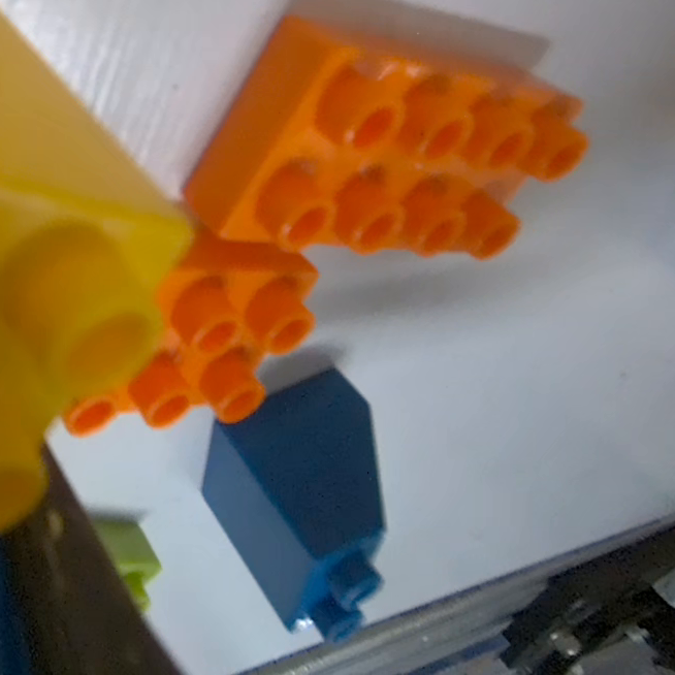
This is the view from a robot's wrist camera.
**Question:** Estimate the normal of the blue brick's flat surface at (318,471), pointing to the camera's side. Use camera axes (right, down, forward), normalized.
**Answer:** [0.46, -0.38, -0.80]

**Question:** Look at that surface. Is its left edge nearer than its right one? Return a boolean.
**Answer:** True

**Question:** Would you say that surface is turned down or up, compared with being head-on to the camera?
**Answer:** Up

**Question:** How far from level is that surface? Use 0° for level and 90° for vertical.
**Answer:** 73°

